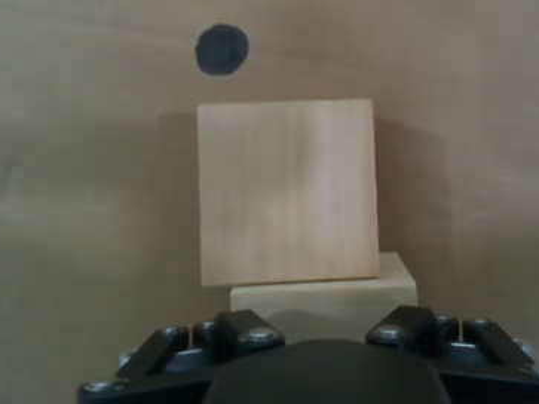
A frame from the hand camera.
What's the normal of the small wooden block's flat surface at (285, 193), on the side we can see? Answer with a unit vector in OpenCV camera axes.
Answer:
[-0.06, -0.03, -1.00]
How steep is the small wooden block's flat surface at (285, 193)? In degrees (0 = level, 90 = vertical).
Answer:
7°
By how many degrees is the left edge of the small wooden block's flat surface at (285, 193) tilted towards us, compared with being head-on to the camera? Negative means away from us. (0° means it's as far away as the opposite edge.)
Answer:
-2
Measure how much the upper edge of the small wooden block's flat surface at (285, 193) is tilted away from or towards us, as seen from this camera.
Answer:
away by 2°
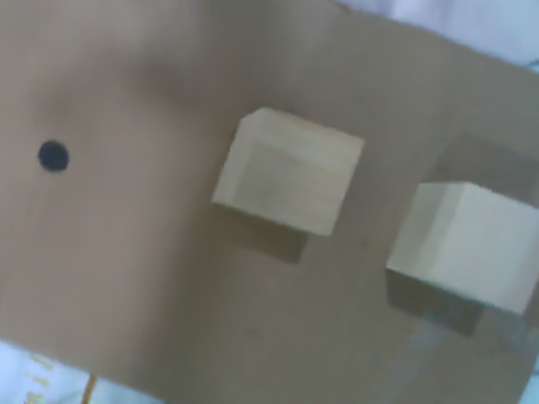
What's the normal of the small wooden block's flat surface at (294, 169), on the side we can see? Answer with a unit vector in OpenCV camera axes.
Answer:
[0.23, 0.04, -0.97]
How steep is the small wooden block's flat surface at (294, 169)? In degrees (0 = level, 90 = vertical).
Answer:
2°
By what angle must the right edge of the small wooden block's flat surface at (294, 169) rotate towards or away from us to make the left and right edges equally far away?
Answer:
turn it towards us by 15°
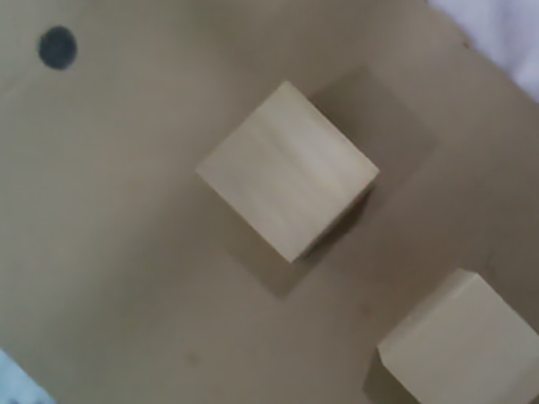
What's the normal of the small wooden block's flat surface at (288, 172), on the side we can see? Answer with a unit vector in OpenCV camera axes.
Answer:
[-0.13, -0.07, -0.99]
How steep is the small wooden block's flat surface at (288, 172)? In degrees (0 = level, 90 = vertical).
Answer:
2°
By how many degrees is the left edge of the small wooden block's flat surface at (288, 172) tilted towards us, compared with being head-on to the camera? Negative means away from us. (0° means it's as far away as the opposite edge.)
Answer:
-6
